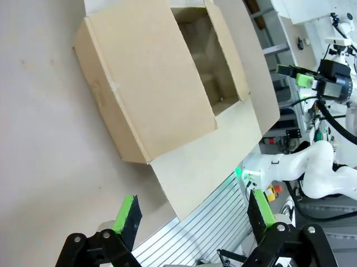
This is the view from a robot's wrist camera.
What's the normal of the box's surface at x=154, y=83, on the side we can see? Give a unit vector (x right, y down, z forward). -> x=0.28, y=0.13, z=-0.95
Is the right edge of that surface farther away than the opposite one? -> Yes
